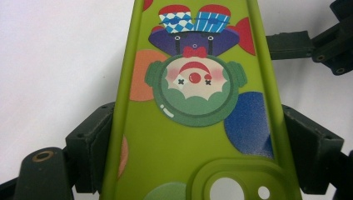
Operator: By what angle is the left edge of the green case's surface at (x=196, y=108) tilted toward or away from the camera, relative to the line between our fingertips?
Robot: 1 deg away from the camera
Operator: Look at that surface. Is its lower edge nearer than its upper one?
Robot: yes
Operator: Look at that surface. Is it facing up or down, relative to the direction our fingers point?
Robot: up
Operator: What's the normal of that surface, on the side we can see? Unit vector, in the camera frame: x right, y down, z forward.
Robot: (-0.02, -0.40, -0.92)
